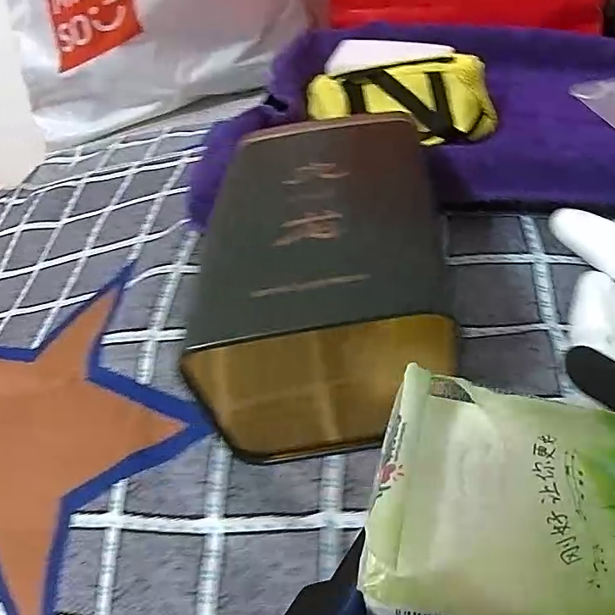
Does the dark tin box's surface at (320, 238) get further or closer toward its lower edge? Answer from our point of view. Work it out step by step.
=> Normal (right, down, forward): x=-0.20, y=-0.69, z=-0.70
Result: Closer
